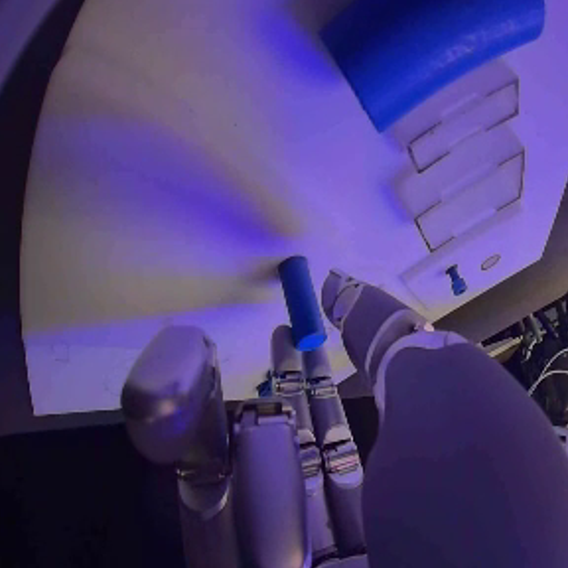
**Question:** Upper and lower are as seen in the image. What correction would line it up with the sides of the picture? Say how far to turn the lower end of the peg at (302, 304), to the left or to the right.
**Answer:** Turn it 11 deg left.

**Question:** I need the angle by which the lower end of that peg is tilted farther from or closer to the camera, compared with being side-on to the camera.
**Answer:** 32 deg closer.

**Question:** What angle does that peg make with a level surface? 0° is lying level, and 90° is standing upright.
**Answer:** 85 deg.

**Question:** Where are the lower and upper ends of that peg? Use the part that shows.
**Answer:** (311, 351) and (293, 256)

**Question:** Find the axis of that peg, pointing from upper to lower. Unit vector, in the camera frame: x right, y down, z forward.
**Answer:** x=0.16, y=0.80, z=-0.58

